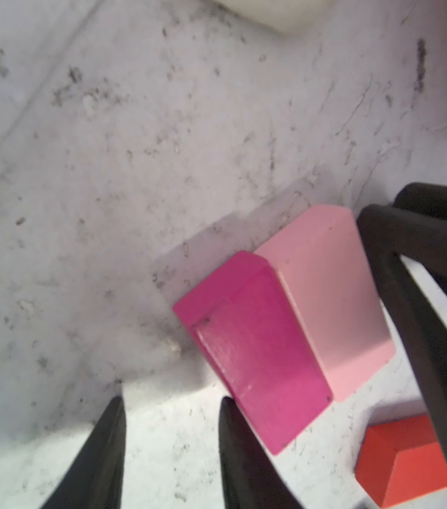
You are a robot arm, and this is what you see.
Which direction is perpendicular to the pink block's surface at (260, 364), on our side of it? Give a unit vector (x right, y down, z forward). (0.42, 0.20, -0.89)
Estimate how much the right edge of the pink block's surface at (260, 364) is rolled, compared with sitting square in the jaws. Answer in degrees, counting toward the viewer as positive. -15
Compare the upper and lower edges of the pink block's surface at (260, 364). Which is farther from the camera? lower
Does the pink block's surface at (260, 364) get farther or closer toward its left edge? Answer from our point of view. closer
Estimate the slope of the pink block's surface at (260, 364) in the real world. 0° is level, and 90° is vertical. 5 degrees
